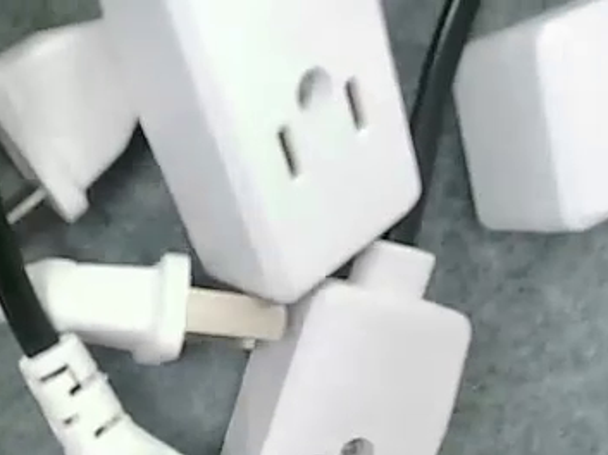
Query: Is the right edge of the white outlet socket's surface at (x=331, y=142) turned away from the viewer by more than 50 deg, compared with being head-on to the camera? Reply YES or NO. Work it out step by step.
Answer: Normal (right, down, forward): (0.57, 0.14, -0.81)
Result: NO
